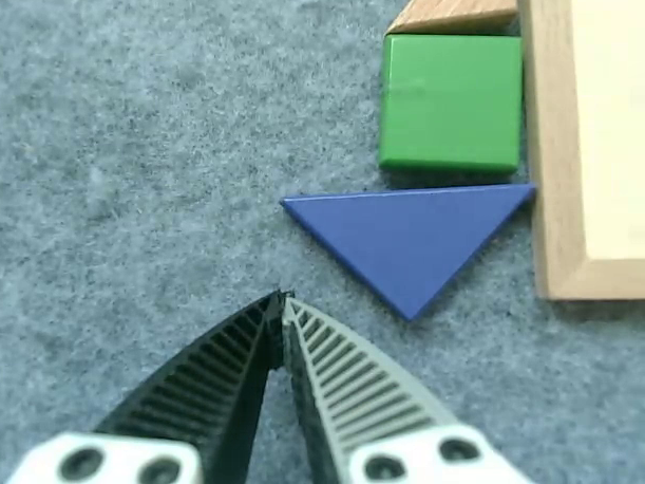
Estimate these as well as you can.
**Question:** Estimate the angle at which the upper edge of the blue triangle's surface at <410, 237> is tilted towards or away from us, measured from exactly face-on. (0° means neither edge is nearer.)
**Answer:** 2° away.

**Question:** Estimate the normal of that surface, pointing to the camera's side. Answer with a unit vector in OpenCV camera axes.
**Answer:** [-0.06, -0.03, -1.00]

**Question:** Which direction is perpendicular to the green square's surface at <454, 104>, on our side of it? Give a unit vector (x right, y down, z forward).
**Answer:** [-0.04, -0.03, -1.00]

